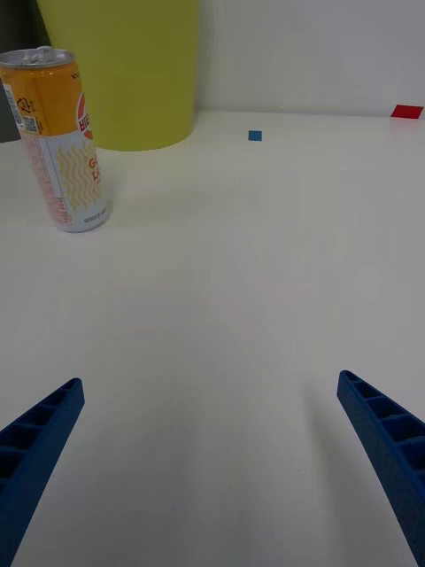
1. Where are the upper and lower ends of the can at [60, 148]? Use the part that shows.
[31, 47] and [83, 231]
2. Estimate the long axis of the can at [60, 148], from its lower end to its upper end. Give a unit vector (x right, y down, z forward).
(0.02, -0.72, -0.69)
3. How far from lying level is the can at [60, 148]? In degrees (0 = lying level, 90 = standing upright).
89°.
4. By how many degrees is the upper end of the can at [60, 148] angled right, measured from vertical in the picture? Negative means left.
-16
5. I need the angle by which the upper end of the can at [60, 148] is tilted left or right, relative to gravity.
1° left.
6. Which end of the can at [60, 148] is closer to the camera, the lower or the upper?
Upper.
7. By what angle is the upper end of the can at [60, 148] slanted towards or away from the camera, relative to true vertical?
0°.
